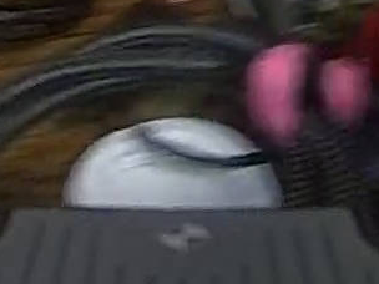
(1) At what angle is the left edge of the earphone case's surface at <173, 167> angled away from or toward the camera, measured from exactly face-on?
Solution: toward by 1 degree
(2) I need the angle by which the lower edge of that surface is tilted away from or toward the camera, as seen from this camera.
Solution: toward by 30 degrees
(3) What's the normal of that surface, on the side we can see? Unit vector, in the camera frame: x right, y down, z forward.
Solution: (0.03, -0.52, -0.86)
